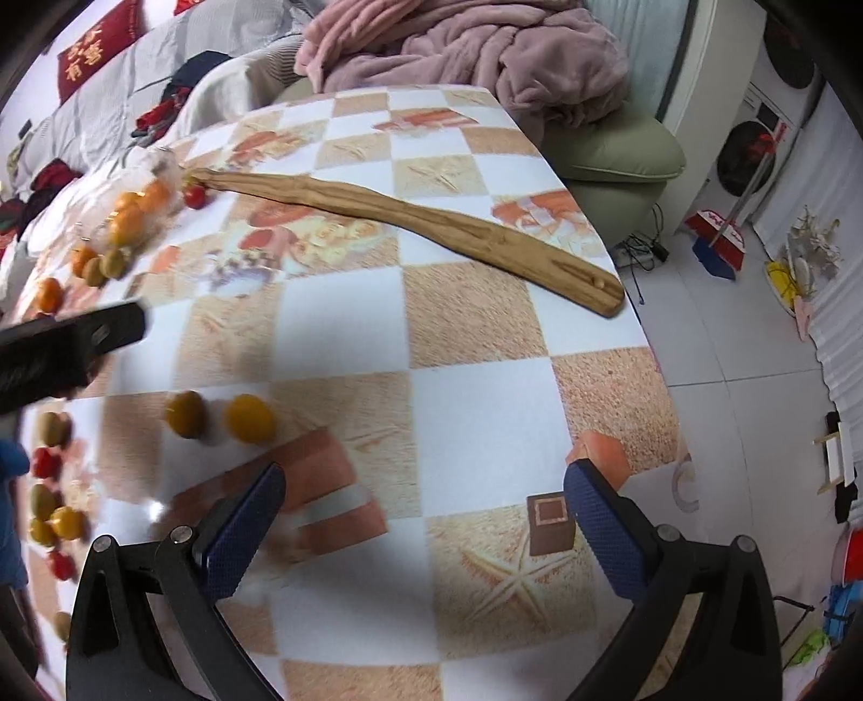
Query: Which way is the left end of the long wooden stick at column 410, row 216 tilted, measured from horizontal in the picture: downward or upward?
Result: Up
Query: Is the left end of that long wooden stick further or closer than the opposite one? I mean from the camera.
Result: Further
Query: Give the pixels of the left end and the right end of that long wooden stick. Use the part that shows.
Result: column 187, row 175 and column 622, row 302
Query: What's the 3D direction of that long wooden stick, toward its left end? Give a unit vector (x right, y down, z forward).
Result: [-0.89, -0.41, 0.22]
